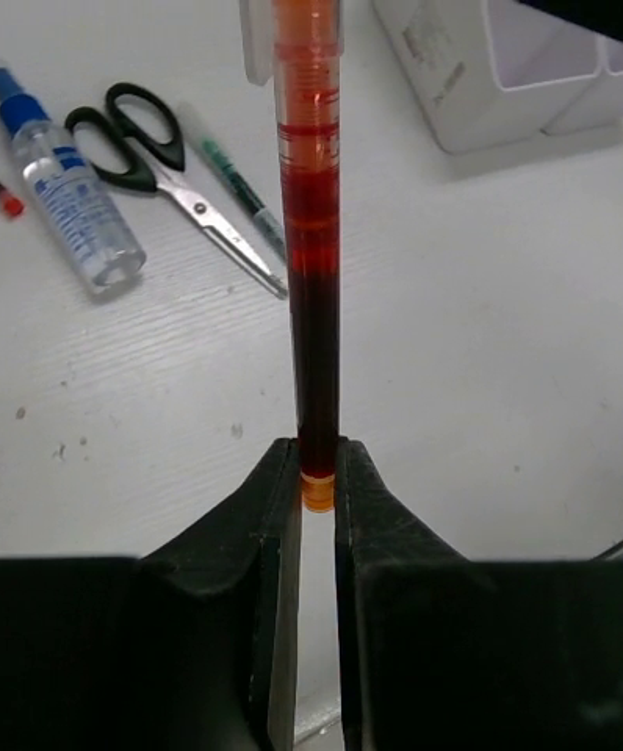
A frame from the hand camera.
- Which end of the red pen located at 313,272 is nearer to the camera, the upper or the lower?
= The upper end.
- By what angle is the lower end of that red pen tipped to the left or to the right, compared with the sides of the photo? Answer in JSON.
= {"direction": "right", "degrees": 1}
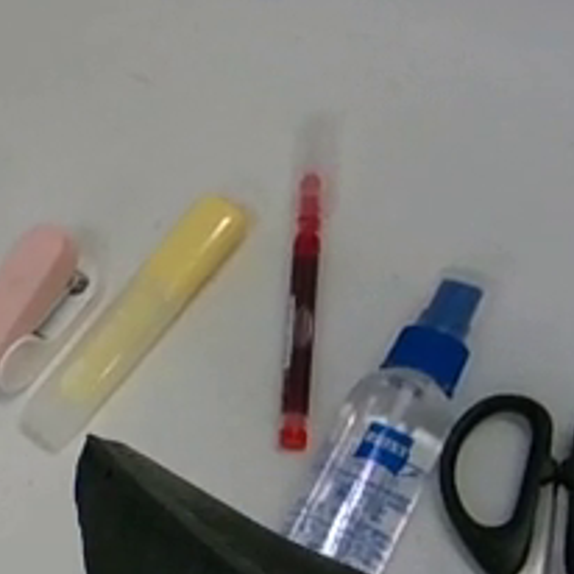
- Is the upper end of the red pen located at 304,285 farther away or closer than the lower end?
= Farther away.
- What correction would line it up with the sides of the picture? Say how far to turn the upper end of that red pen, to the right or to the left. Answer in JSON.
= {"turn": "left", "degrees": 4}
